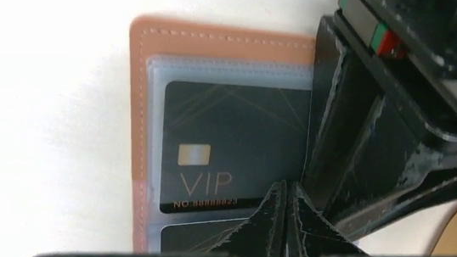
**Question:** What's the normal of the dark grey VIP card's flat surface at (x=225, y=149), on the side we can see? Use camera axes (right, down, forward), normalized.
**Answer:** (0.21, 0.33, -0.92)

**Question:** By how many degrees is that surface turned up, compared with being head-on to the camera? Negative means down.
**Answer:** -23

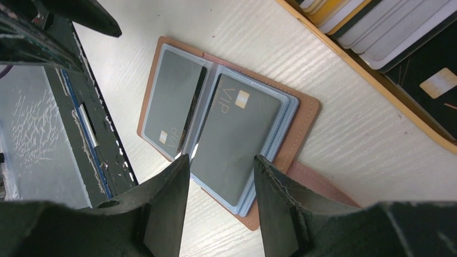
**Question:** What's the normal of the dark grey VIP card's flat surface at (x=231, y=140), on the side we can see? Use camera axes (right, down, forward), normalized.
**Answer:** (-0.57, 0.04, -0.82)

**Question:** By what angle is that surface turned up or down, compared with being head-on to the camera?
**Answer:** 6 deg down

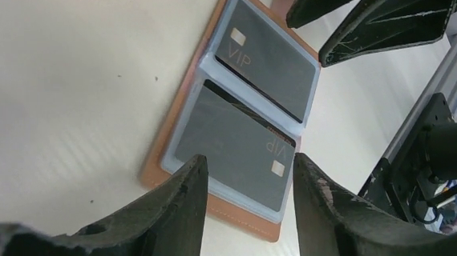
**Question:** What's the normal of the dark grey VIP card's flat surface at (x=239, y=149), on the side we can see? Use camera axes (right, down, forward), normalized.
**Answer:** (0.59, -0.15, -0.79)

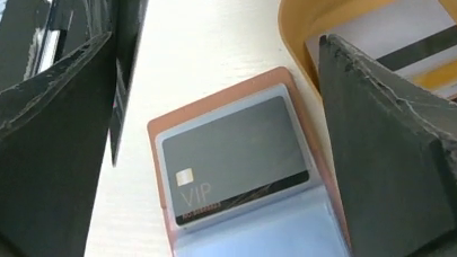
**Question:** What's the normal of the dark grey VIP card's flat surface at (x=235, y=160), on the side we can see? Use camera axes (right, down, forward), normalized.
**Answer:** (-0.35, -0.26, -0.90)

